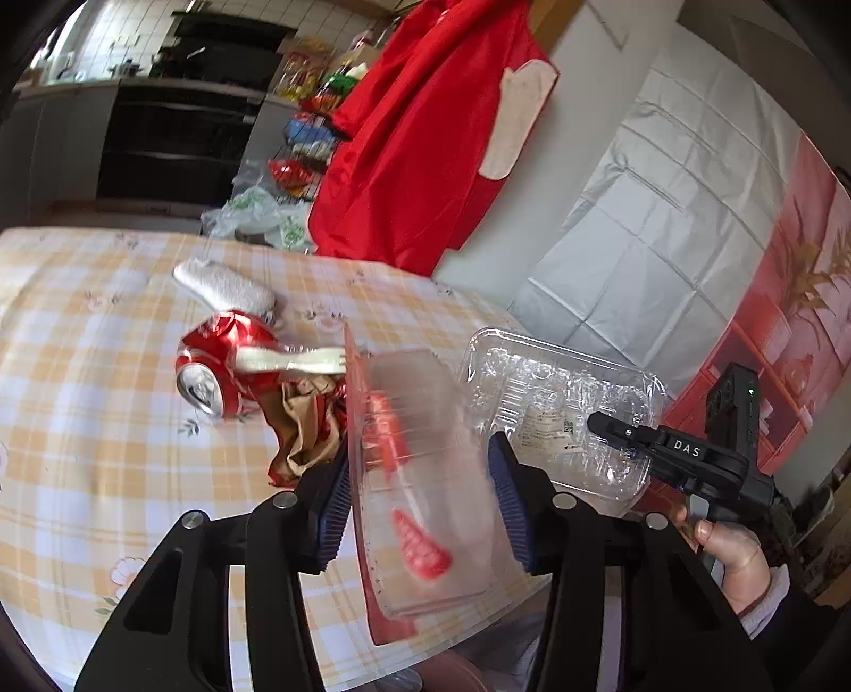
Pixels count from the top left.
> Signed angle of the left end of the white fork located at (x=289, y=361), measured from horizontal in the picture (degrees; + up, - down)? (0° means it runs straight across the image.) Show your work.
Ends: left (x=233, y=359); right (x=346, y=364)
Result: 3
